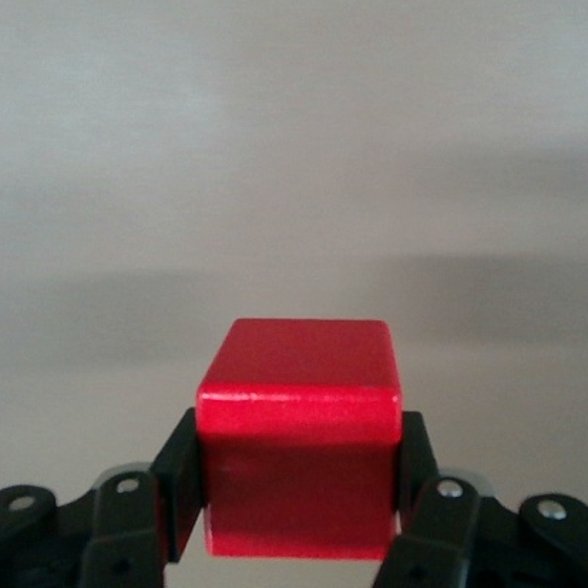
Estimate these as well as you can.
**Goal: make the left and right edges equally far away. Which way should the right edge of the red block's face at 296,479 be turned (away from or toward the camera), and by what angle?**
Turn it away from the camera by 6 deg

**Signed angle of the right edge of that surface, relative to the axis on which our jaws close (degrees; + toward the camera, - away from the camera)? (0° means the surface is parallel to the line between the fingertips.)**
2

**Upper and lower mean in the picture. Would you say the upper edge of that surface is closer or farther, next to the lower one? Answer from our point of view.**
Closer

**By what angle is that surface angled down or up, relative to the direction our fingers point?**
Down by 7 deg

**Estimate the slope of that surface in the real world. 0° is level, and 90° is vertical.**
1 deg

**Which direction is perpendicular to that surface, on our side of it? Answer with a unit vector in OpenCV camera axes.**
[-0.10, 0.27, -0.96]

